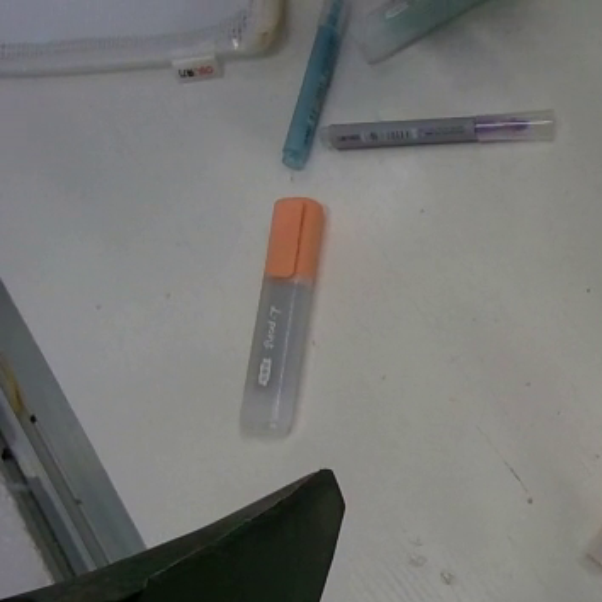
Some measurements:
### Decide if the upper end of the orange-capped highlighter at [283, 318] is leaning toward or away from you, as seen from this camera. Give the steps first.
Ends: upper [301, 197]; lower [266, 436]
Axis, lower to upper (right, down, forward): x=0.15, y=-0.95, z=0.27
Result: Away.

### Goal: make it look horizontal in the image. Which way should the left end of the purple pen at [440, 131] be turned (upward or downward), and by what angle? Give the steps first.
Ends: left [322, 139]; right [555, 124]
Result: Turn it up by 4°.

